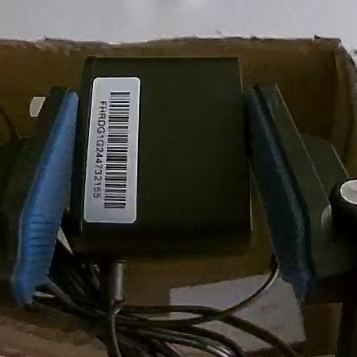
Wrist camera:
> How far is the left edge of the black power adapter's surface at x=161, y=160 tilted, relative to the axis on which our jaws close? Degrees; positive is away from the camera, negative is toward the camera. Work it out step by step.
Normal (right, down, forward): (0.00, -0.23, -0.97)
Line between the fingertips: (1.00, -0.01, 0.04)
Result: 2
